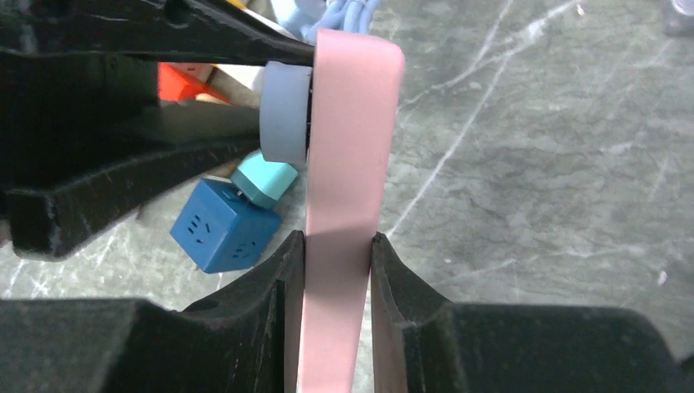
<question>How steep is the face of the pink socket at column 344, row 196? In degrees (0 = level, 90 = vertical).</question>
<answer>43°</answer>
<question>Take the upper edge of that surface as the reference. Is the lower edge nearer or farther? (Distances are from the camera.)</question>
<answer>farther</answer>
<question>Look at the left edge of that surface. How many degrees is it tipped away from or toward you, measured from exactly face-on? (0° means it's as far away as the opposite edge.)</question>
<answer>4° toward</answer>
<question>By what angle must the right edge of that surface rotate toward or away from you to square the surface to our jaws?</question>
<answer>turn it 6° toward me</answer>
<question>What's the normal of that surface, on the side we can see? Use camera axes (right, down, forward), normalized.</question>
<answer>x=0.08, y=0.44, z=-0.90</answer>
